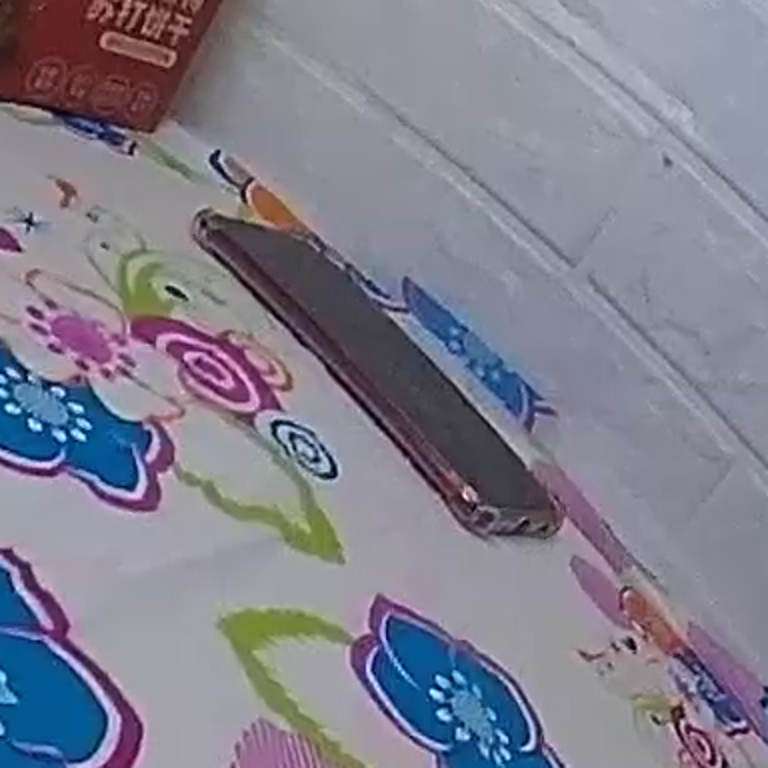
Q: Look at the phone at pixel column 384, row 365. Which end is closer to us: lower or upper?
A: lower
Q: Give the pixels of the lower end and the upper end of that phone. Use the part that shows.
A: column 540, row 544 and column 213, row 199
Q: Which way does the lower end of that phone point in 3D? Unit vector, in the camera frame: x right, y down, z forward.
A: x=0.65, y=0.64, z=-0.41
